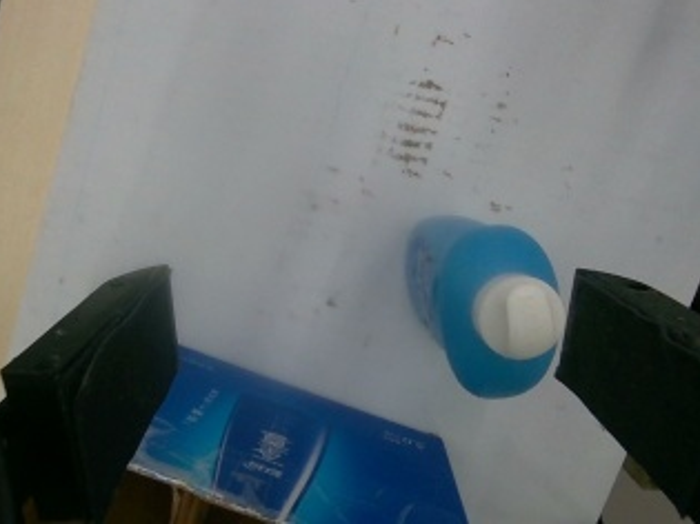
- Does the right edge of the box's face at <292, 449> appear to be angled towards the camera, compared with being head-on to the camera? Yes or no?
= no
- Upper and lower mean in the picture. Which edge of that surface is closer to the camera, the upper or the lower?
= the lower edge
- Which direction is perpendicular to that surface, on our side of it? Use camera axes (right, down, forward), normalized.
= [0.34, -0.93, -0.10]
